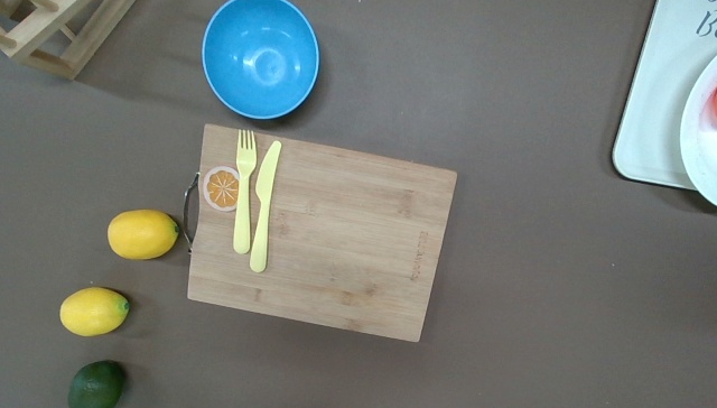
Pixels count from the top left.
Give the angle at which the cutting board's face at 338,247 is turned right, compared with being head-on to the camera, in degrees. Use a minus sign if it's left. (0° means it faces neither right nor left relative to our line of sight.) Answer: -4
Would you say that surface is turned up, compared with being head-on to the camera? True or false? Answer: false
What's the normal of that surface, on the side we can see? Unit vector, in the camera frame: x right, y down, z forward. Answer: (-0.03, 0.07, -1.00)
